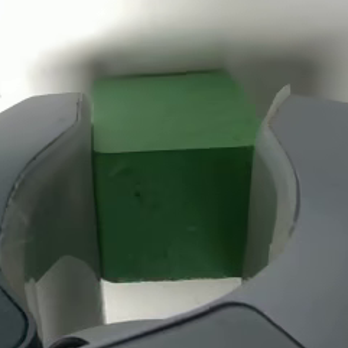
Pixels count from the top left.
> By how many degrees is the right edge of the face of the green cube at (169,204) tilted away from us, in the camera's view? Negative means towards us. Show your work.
Normal (right, down, forward): [0.10, 0.40, -0.91]
Result: 6
